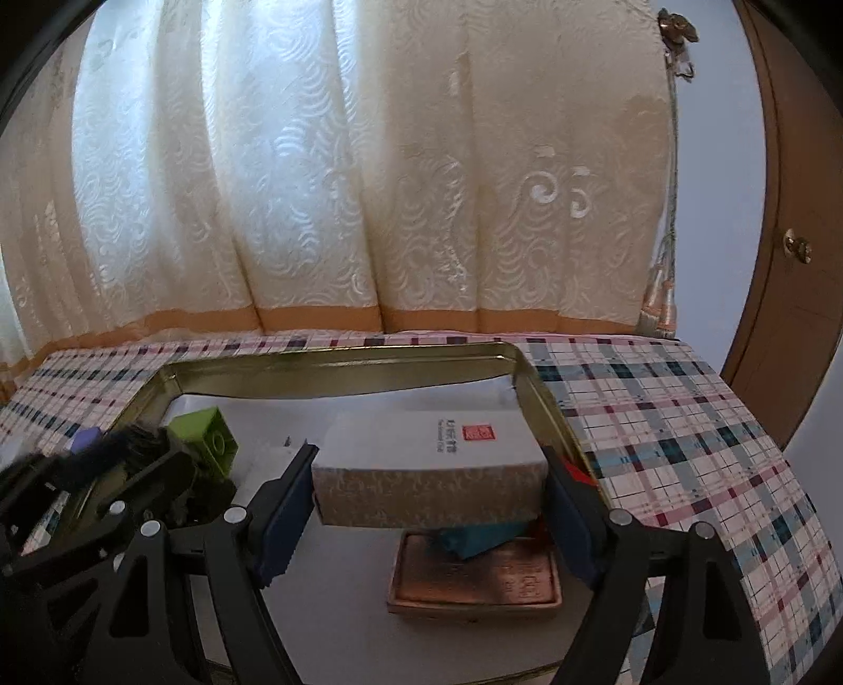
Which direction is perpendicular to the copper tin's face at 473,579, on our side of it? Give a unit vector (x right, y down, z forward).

x=-0.01, y=-0.90, z=-0.44

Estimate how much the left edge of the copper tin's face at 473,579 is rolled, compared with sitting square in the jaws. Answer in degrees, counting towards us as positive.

0

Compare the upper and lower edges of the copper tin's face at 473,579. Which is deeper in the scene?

the upper edge

